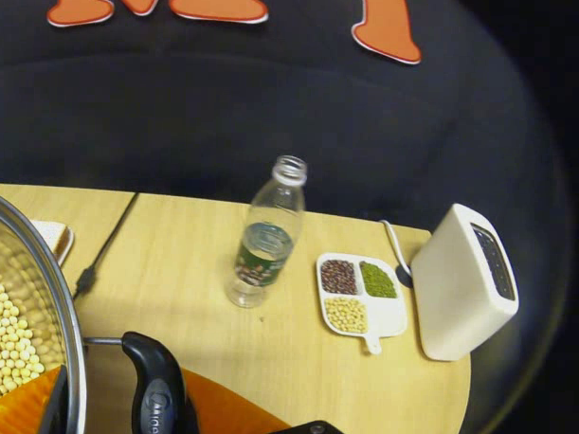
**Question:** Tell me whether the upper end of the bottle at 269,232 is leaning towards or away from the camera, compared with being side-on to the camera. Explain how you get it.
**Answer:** Ends: upper 294,156; lower 236,305
Axis, lower to upper (right, down, forward): [0.31, -0.84, -0.44]
Result: towards

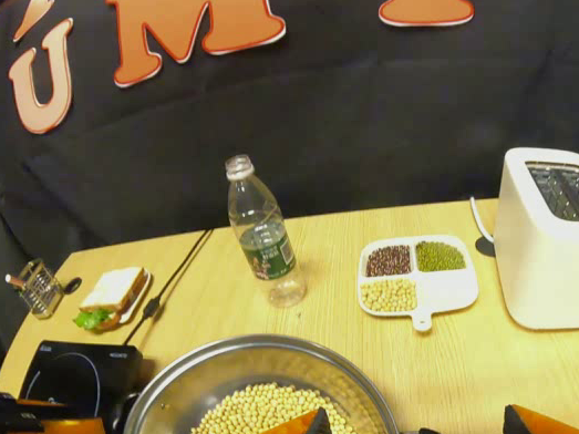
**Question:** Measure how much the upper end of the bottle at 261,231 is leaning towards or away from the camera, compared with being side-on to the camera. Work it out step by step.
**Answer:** Ends: upper 233,156; lower 294,304
Axis, lower to upper (right, down, forward): [-0.30, -0.89, -0.34]
Result: towards by 22°

